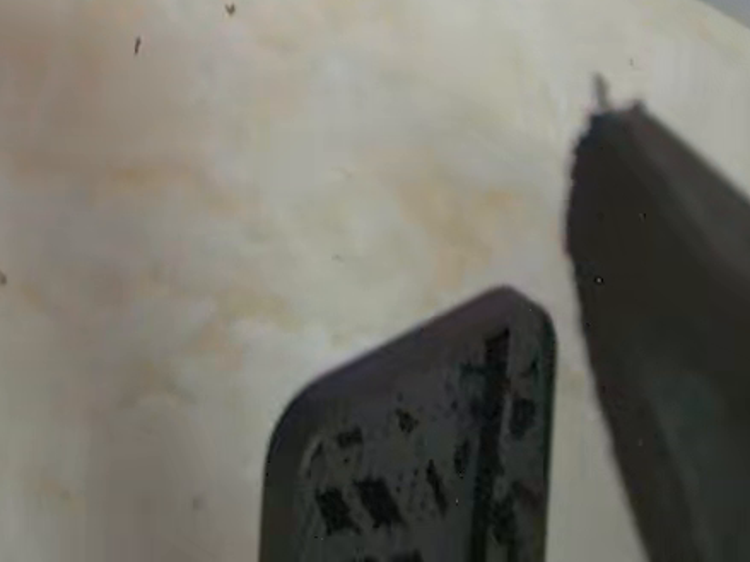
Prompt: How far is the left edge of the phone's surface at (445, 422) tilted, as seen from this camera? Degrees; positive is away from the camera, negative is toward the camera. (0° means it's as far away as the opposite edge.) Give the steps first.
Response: Normal (right, down, forward): (0.69, 0.04, -0.72)
Result: -46

